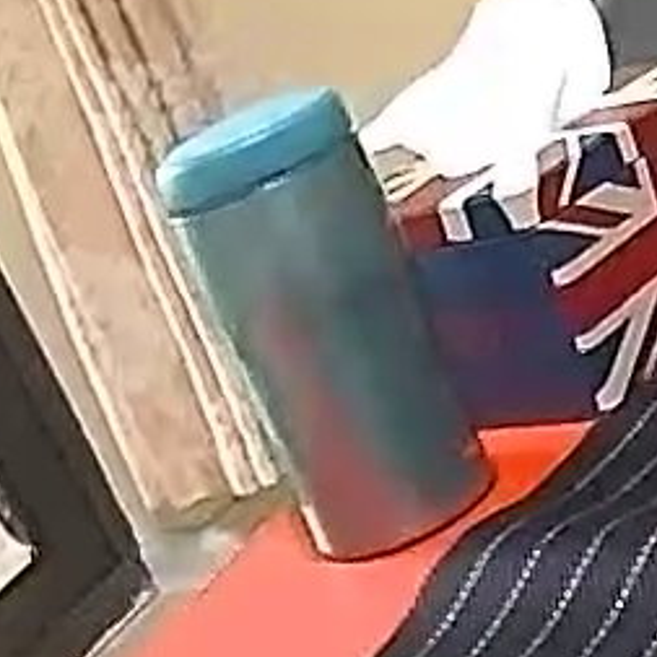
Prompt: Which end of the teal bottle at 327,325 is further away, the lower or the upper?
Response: Lower

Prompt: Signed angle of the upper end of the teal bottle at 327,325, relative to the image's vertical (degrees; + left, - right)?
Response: 22

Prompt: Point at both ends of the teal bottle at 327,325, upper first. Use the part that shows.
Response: 241,108 and 418,544

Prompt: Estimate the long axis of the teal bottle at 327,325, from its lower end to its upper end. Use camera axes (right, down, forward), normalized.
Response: x=-0.38, y=-0.88, z=-0.28

